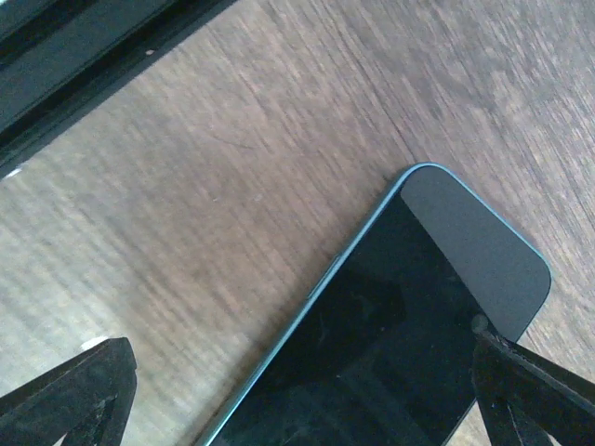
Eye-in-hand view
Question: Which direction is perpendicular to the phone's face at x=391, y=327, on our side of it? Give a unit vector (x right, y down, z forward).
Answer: x=0.17, y=0.08, z=-0.98

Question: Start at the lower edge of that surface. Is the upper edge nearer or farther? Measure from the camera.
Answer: Nearer

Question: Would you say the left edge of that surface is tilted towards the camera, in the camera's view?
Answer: Yes

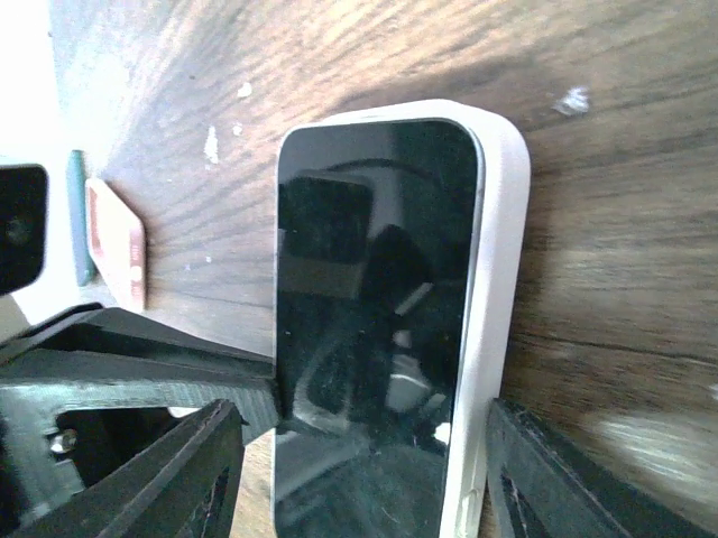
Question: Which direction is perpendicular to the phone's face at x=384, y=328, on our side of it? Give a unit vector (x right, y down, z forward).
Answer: x=-0.74, y=0.10, z=-0.67

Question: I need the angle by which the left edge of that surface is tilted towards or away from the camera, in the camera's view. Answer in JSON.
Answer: {"direction": "away", "degrees": 45}

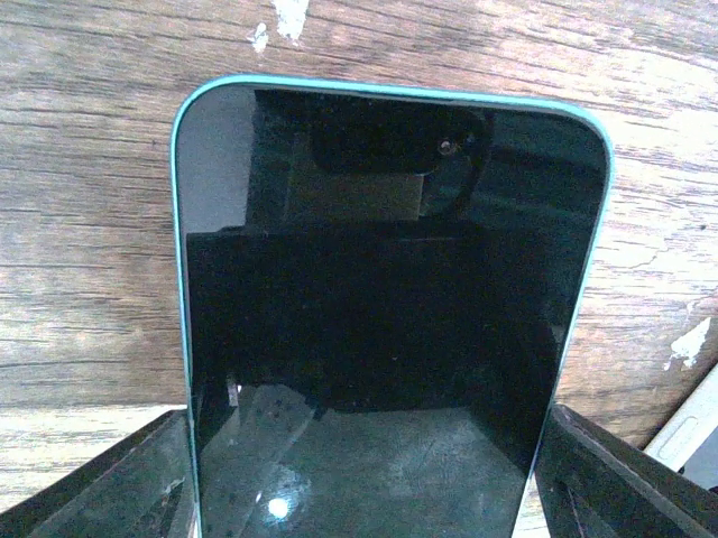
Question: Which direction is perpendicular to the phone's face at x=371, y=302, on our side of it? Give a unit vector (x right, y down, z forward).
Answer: x=0.07, y=0.31, z=-0.95

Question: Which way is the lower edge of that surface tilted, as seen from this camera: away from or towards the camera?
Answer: Away

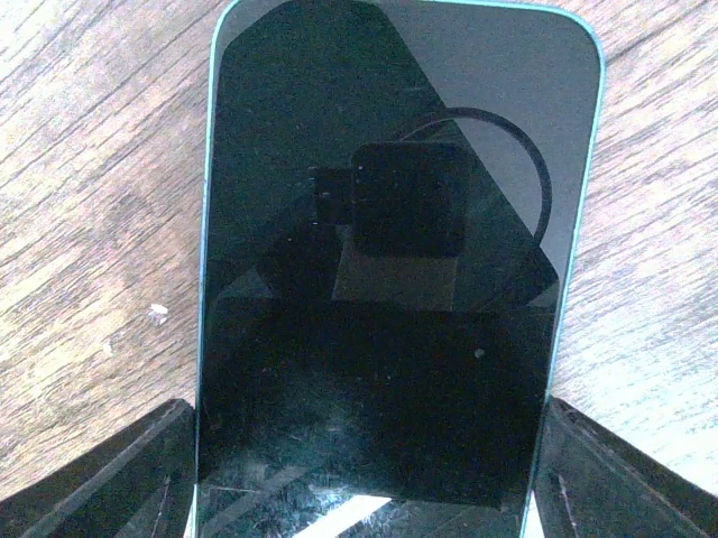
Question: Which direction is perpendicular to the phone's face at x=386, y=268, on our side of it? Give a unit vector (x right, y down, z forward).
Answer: x=-0.04, y=0.15, z=-0.99

